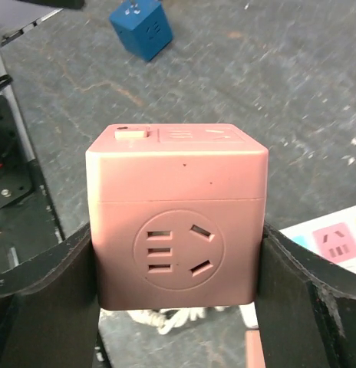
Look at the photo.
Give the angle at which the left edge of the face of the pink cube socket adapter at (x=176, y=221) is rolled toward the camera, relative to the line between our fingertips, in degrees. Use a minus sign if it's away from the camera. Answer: 5
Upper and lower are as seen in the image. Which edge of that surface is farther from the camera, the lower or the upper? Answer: The lower edge.
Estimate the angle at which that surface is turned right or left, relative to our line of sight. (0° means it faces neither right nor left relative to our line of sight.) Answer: 4° right.
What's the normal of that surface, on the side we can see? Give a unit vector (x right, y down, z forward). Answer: (0.06, 0.29, -0.96)
